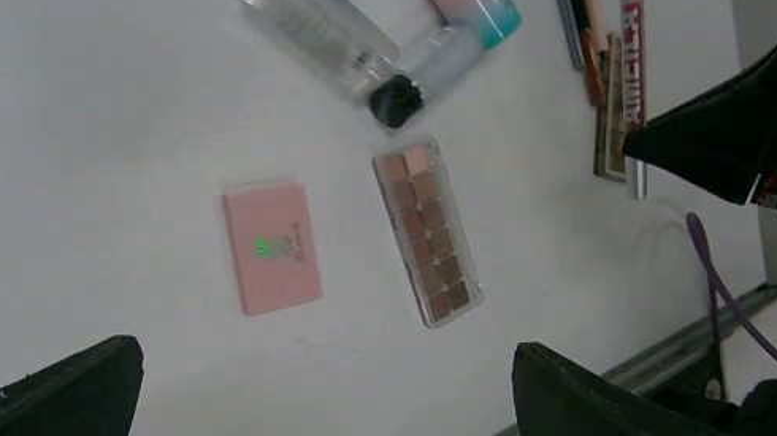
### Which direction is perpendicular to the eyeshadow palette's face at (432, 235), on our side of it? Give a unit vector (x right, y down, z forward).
[0.61, -0.06, -0.79]

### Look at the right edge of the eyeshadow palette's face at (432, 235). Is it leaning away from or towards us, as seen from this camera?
Away.

